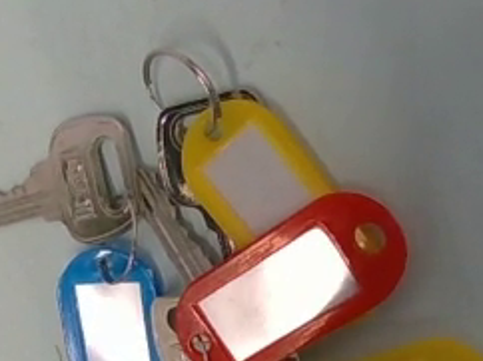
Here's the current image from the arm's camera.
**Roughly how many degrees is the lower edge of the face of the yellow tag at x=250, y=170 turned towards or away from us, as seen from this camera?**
Away by 4°.

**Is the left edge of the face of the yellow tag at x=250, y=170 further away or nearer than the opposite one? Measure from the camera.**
Further away.

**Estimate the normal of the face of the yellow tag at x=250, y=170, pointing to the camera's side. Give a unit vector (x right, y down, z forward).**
(-0.36, 0.07, -0.93)

